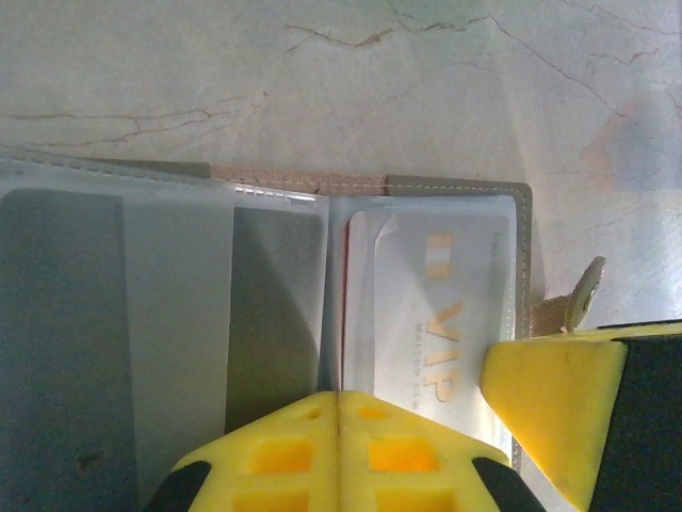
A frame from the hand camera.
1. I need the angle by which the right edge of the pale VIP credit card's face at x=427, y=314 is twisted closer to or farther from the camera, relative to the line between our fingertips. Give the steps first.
Normal (right, down, forward): x=0.51, y=0.06, z=-0.86
Line between the fingertips: x=1.00, y=-0.01, z=0.01
Result: farther by 30°
